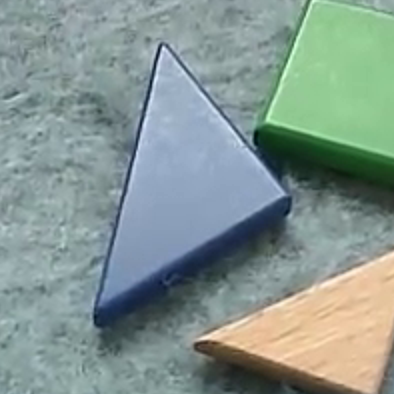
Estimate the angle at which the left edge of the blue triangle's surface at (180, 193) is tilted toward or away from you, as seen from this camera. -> away by 1 deg
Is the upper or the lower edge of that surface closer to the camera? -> lower
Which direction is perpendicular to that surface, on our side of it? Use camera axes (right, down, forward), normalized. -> x=0.01, y=-0.45, z=-0.89
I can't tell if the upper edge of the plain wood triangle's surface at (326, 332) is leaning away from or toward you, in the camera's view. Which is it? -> away
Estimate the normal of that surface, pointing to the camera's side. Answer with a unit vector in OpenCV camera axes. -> x=-0.01, y=-0.45, z=-0.89
